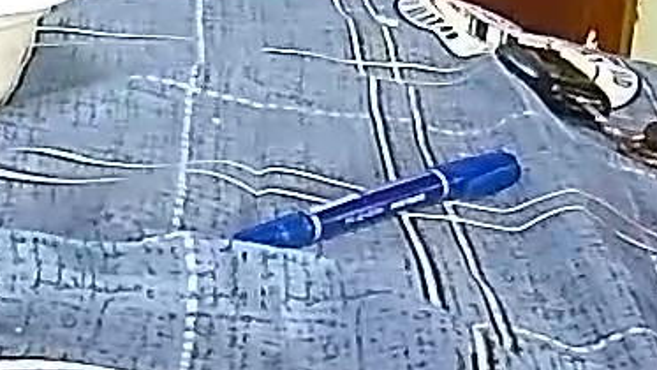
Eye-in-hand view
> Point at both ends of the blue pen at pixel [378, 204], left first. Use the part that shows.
[237, 250] and [520, 163]
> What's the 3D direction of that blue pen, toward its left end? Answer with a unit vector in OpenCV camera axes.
[-0.66, 0.23, -0.72]
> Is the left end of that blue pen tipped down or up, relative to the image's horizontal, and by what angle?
17° down
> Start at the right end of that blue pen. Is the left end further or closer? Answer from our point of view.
Closer
